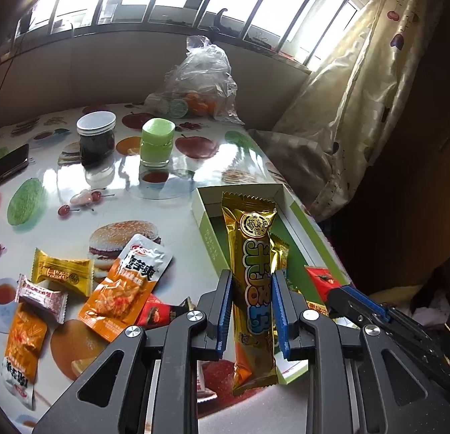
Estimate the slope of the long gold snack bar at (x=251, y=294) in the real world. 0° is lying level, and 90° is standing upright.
26 degrees.
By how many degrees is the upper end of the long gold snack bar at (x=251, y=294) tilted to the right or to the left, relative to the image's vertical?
3 degrees left.
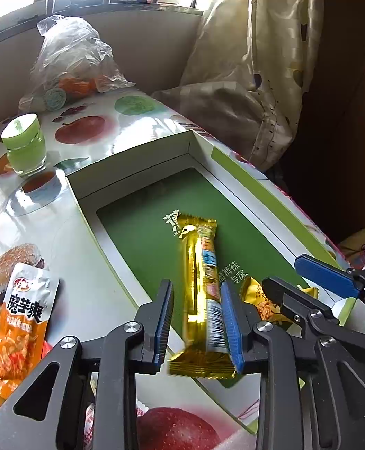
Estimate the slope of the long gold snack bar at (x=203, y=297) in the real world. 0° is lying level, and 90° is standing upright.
16 degrees.
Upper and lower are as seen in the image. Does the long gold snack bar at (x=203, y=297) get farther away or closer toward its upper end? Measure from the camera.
Farther away.
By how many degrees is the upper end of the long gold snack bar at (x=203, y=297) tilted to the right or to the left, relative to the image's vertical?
4 degrees left.
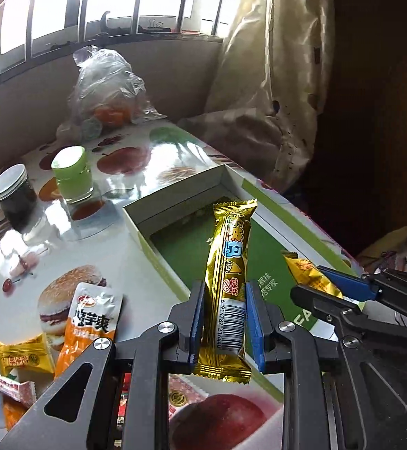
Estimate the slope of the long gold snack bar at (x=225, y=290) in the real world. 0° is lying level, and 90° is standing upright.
1 degree.
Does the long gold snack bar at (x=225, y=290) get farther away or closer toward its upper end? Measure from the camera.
Farther away.
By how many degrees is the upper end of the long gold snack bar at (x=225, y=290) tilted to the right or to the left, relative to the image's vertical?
3 degrees right.
